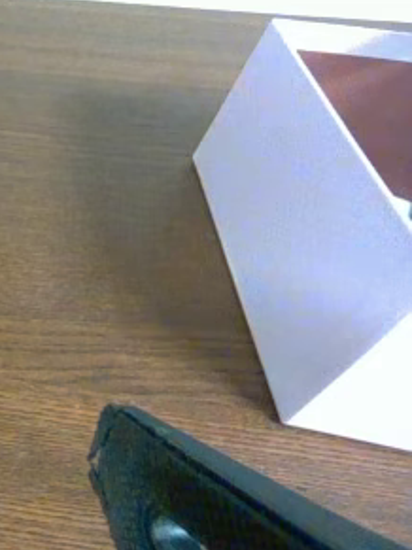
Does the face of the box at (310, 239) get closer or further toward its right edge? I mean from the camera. closer
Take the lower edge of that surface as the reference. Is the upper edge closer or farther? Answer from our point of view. farther
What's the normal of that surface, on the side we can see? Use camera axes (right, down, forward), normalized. x=-0.90, y=-0.17, z=-0.41
